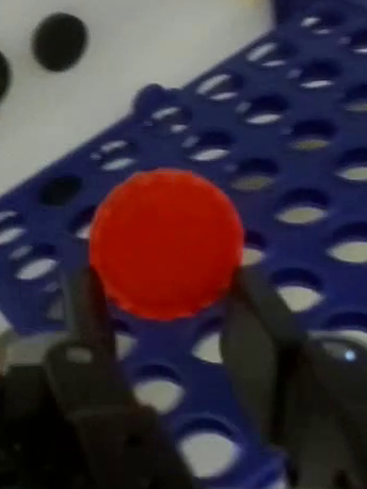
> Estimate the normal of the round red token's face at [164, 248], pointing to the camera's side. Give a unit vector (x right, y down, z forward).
[0.09, 0.09, -0.99]
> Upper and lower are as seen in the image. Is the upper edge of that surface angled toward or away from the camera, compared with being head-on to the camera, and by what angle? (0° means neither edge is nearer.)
6 degrees toward
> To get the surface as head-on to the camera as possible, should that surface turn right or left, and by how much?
turn it 4 degrees left
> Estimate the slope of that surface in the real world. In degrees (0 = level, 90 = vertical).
45 degrees
